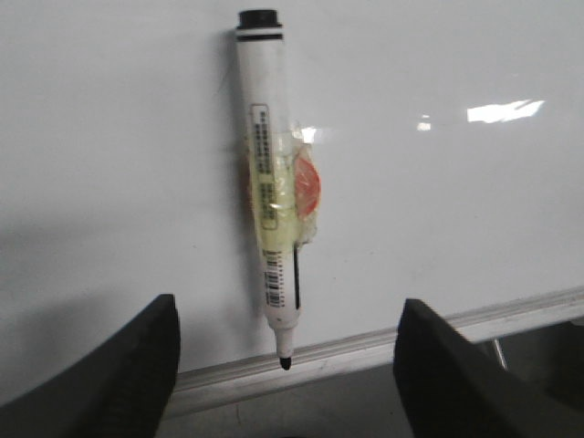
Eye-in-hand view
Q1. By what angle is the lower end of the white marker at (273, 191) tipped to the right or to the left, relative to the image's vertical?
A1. right by 5°

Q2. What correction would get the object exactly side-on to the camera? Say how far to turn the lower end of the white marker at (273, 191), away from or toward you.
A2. turn it toward me by 21°

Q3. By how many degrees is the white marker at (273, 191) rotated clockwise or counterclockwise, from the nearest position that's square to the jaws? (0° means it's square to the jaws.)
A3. CCW by 6°

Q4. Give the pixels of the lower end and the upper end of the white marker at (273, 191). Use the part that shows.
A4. (287, 369) and (258, 9)

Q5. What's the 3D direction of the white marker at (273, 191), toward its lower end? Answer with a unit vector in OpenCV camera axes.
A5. [0.06, 0.92, 0.38]

